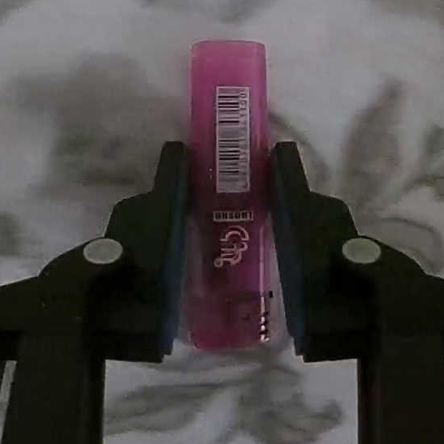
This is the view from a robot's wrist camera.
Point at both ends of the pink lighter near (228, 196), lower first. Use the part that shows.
(225, 350) and (231, 40)

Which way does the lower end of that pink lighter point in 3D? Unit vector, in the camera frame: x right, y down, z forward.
[-0.02, 0.99, 0.12]

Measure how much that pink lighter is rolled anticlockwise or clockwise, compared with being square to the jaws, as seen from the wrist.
Clockwise by 1 deg.

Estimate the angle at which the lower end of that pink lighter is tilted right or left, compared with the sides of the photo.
Left by 1 deg.

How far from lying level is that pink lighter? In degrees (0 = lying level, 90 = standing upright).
1 deg.

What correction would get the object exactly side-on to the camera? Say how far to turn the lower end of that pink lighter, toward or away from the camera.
Turn it toward the camera by 4 deg.

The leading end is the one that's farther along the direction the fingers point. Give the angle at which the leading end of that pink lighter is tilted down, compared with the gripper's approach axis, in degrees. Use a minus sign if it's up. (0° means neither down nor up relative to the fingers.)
-59

